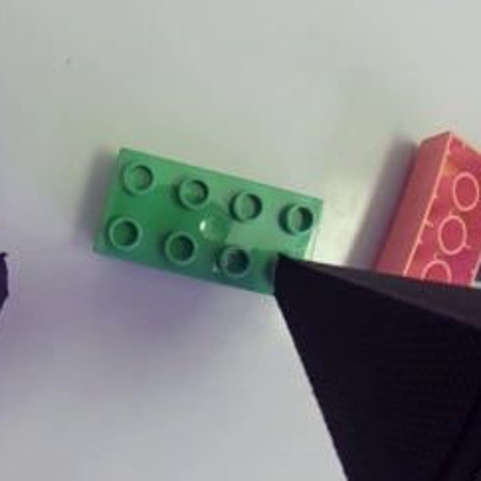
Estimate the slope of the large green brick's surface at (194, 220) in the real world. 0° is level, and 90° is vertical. 1 degree
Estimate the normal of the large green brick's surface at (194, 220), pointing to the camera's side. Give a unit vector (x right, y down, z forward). (0.19, 0.04, -0.98)
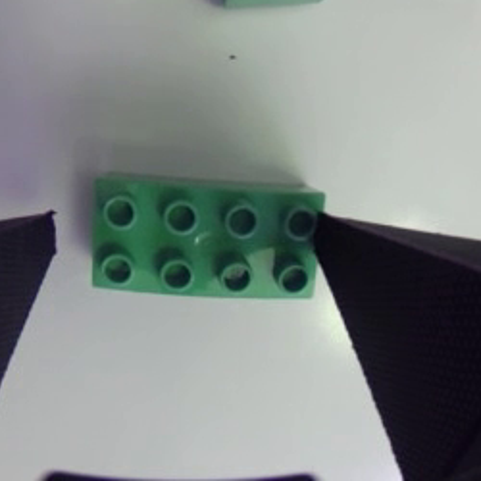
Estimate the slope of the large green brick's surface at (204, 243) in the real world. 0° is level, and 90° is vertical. 1 degree
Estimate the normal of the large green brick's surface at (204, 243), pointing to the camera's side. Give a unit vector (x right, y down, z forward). (0.11, 0.25, -0.96)
